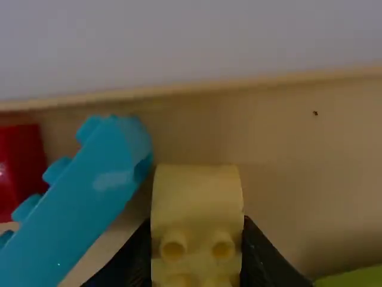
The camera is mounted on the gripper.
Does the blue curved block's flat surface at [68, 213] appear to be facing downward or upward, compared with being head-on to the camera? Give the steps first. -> Normal (right, down, forward): (0.04, 0.12, -0.99)
Result: Downward.
